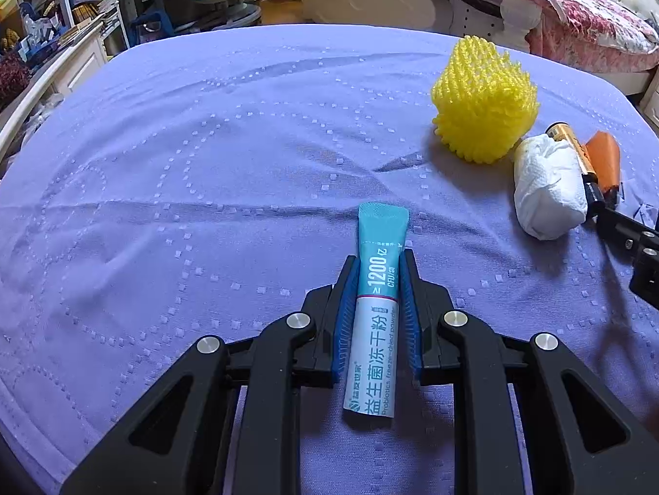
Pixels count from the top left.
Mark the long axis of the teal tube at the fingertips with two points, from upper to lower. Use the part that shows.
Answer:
(382, 203) and (369, 416)
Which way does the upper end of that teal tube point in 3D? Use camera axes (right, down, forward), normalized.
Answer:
x=0.15, y=-0.85, z=0.51
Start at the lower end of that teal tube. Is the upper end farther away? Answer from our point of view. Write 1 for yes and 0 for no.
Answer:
1
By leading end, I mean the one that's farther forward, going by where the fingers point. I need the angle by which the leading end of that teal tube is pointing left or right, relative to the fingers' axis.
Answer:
right by 4°
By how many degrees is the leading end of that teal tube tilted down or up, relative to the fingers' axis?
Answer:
up by 32°
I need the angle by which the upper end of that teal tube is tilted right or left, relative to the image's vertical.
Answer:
right by 4°
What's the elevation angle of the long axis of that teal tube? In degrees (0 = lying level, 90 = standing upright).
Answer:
3°
